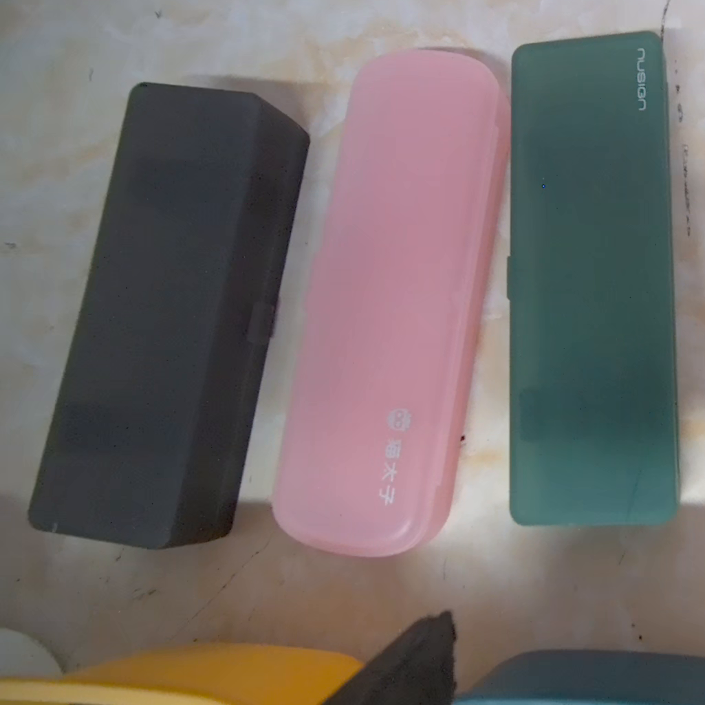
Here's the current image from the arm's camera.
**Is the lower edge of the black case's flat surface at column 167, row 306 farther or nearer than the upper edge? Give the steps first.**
Normal (right, down, forward): [-0.60, -0.16, -0.78]
Result: nearer

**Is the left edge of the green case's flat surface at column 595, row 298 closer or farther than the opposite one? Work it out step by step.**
Normal (right, down, forward): [-0.63, -0.15, -0.76]
Result: farther

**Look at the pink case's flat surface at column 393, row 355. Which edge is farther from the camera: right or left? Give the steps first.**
Normal (right, down, forward): [-0.59, -0.19, -0.79]
Result: left

